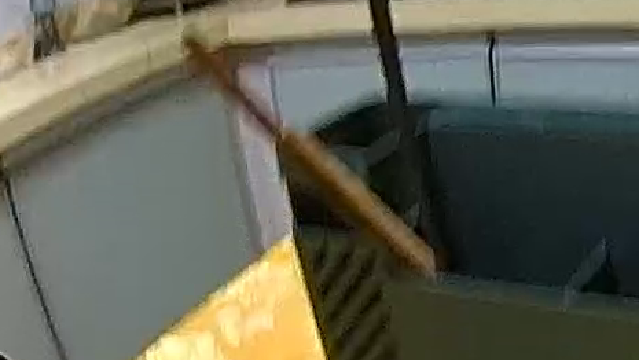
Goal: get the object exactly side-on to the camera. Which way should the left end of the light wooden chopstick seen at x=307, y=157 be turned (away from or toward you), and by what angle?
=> 0 deg
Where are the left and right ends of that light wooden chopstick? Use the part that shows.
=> x=184, y=39 and x=437, y=271
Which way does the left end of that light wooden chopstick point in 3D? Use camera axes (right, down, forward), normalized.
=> (-0.76, -0.65, -0.02)
